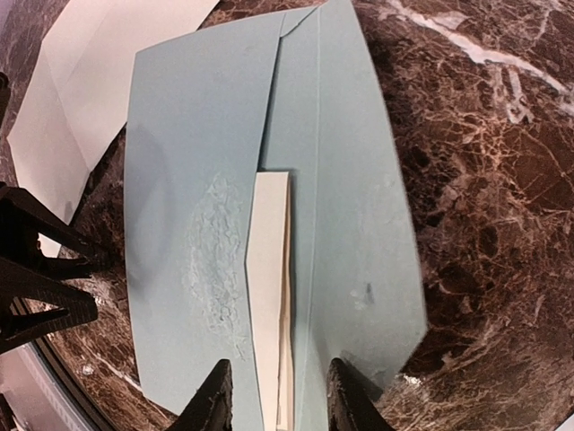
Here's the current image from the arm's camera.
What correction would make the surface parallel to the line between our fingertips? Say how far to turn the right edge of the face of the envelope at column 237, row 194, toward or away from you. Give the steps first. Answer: Normal (right, down, forward): (-0.39, 0.06, -0.92)
Line between the fingertips: (1.00, -0.01, 0.02)
Result: turn it away from me by 24°
